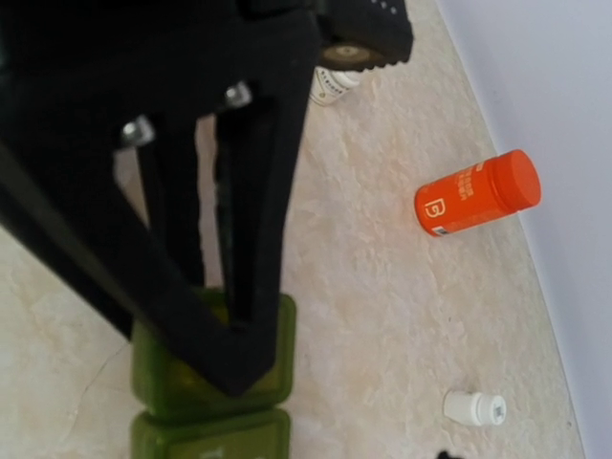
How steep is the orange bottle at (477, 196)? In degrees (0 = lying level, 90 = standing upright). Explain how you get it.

Ends: left (418, 219); right (536, 172)
Axis, right to left (right, down, forward): x=-0.62, y=0.29, z=0.73
Up: x=0.62, y=-0.26, z=-0.74
Result: 88°

